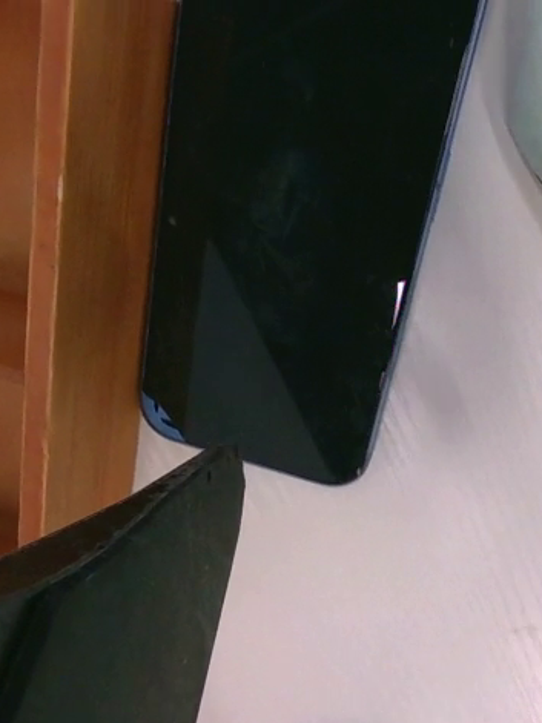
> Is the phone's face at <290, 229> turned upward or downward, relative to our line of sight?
Down.
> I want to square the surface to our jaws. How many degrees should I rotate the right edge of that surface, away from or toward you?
Turn it away from me by 8 degrees.
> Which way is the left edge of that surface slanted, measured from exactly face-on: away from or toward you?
Away.
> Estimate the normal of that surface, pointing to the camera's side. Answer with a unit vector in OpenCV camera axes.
[-0.32, 0.34, -0.89]
